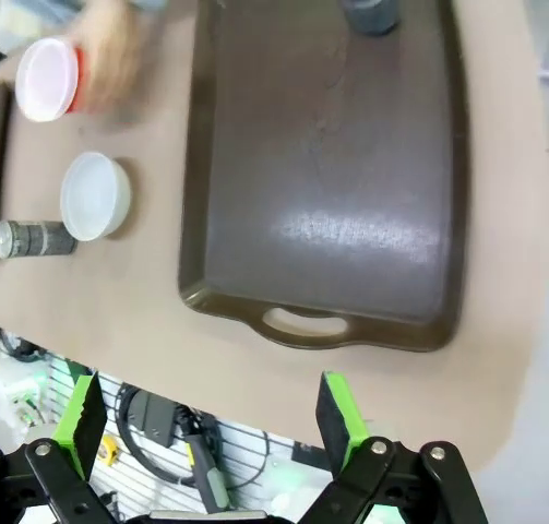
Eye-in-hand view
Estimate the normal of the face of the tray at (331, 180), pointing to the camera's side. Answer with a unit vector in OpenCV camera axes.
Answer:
(-0.43, 0.04, -0.90)
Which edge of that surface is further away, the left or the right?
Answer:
the left edge
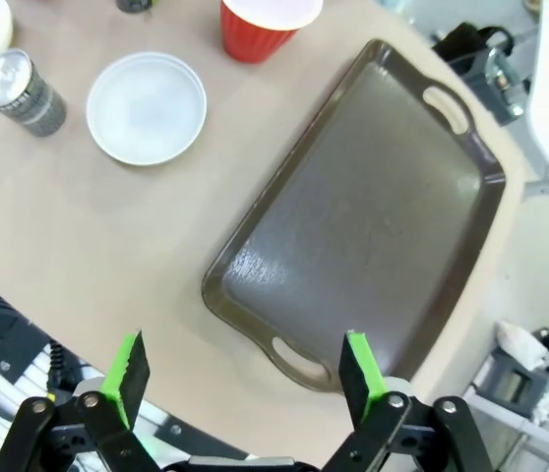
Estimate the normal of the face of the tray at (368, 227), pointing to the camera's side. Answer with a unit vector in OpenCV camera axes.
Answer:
(0.25, 0.00, -0.97)
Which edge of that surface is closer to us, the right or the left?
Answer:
the left edge
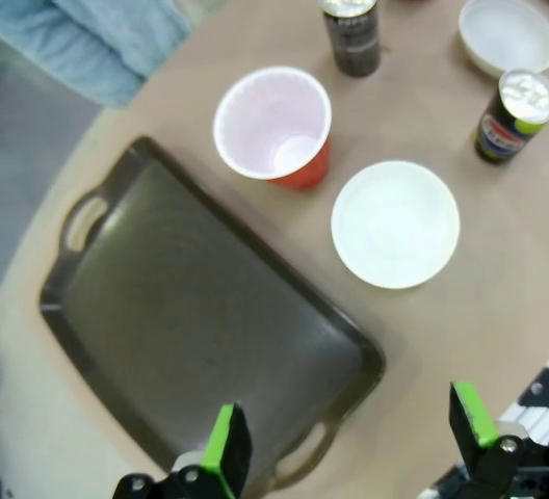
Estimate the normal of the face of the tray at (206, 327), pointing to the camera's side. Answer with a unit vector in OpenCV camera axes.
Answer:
(-0.28, -0.09, -0.96)
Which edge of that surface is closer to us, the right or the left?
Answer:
the right edge
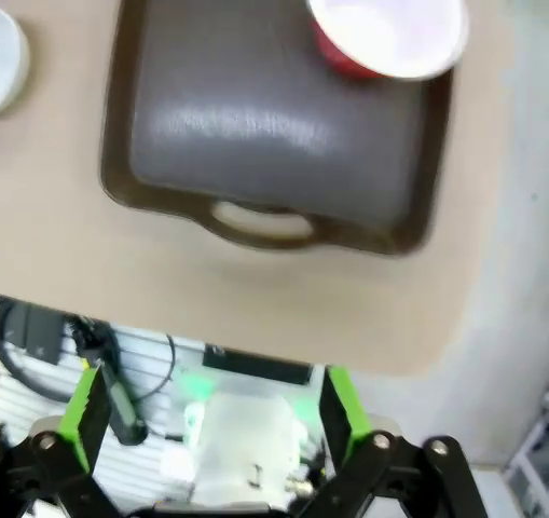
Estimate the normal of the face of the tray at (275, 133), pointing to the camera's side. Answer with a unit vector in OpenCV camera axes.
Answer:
(0.01, 0.28, -0.96)
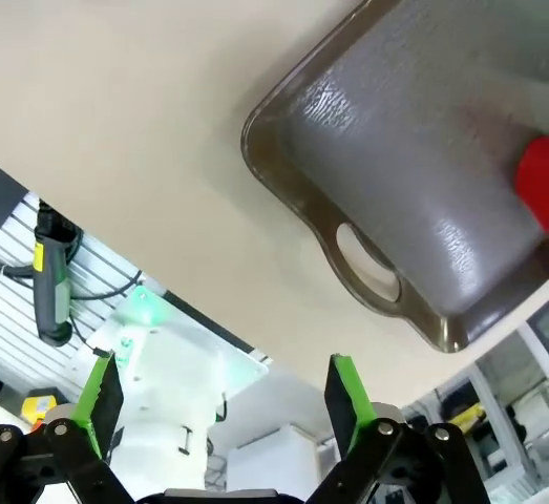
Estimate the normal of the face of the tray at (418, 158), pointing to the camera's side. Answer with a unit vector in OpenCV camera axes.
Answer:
(0.06, 0.53, -0.85)
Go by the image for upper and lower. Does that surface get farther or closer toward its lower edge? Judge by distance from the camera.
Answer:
farther
